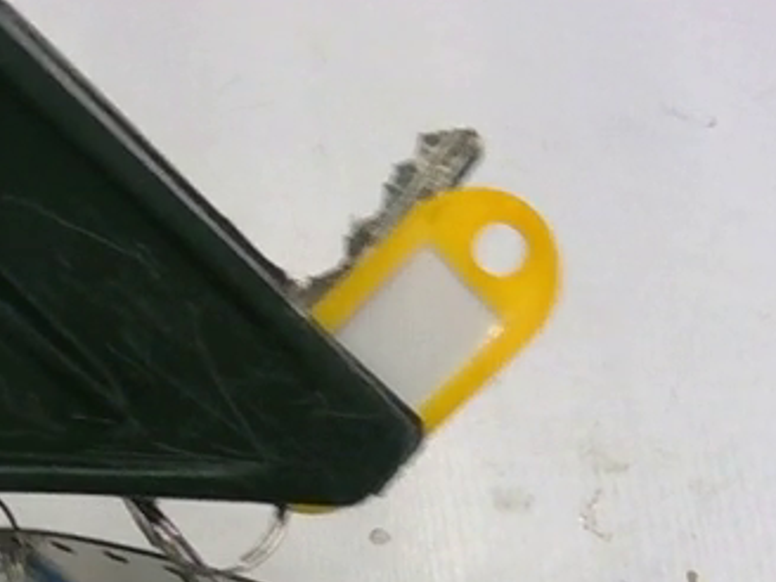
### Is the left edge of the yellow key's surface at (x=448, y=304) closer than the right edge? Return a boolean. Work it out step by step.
Normal (right, down, forward): [0.09, -0.10, -0.99]
Result: True

